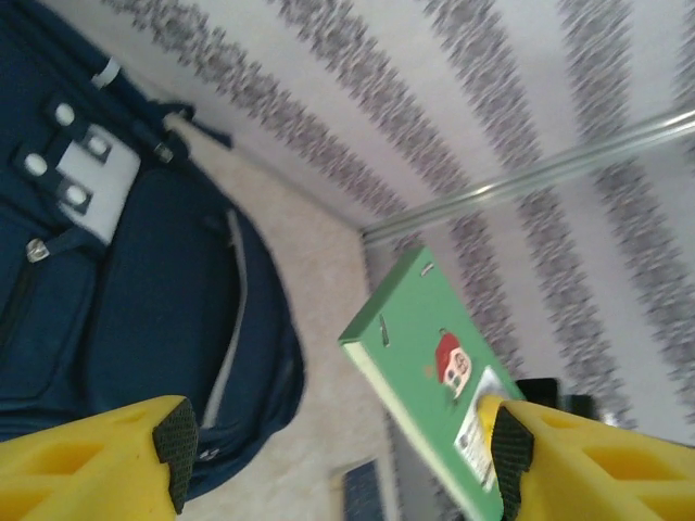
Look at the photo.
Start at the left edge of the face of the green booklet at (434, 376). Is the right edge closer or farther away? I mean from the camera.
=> Farther away
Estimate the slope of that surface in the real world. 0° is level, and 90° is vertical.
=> 21 degrees
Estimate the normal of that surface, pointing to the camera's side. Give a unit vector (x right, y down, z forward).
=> [0.65, -0.24, -0.73]
